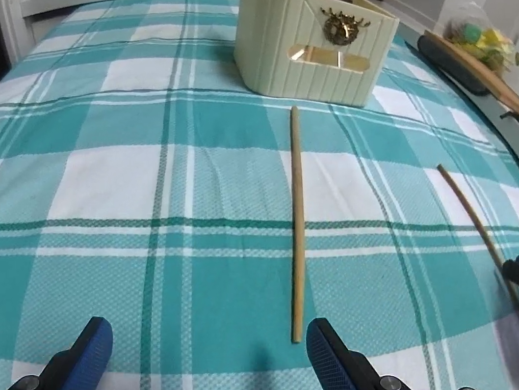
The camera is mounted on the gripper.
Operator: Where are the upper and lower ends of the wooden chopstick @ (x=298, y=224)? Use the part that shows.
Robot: (x=292, y=106) and (x=295, y=342)
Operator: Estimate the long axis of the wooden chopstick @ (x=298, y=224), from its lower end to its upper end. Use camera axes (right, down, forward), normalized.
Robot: x=0.06, y=-0.74, z=0.67
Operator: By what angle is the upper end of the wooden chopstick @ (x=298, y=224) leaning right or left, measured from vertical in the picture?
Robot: 1° left
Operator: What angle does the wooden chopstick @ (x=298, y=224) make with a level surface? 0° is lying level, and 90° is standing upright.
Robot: 0°
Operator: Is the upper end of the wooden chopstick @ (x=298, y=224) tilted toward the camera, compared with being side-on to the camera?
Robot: no
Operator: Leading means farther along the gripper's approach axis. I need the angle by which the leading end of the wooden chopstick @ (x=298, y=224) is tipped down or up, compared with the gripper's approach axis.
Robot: 42° up
